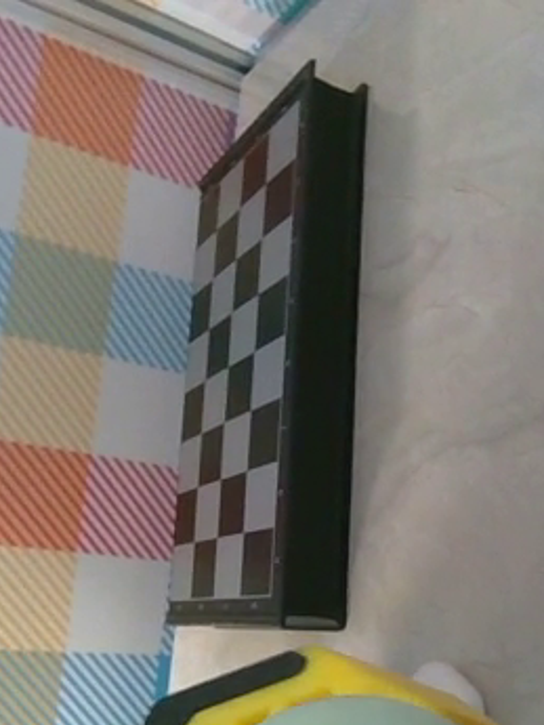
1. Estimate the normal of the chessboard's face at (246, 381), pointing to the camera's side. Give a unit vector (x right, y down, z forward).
x=-0.88, y=-0.21, z=-0.44
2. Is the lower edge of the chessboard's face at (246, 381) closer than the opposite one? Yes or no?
Yes
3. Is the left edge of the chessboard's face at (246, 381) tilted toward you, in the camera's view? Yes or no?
No
